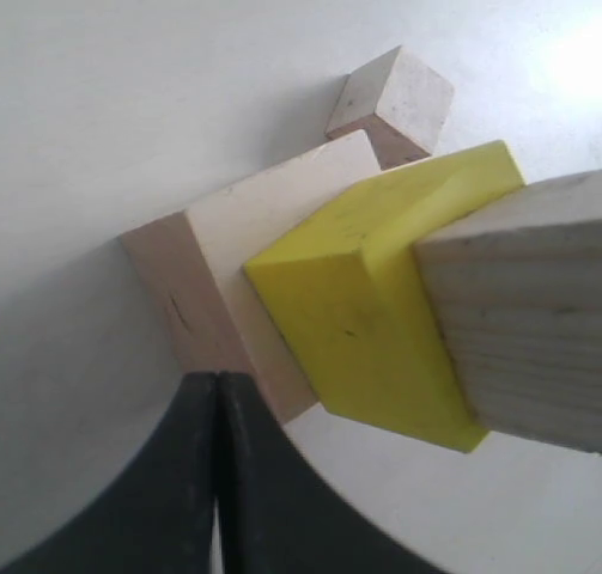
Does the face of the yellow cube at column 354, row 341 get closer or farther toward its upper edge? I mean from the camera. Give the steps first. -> Normal (right, down, forward): x=-0.75, y=0.46, z=-0.48
Result: closer
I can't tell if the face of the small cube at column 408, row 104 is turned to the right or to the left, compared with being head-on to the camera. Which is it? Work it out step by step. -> Normal (right, down, forward): x=0.52, y=-0.02, z=-0.85
Result: right
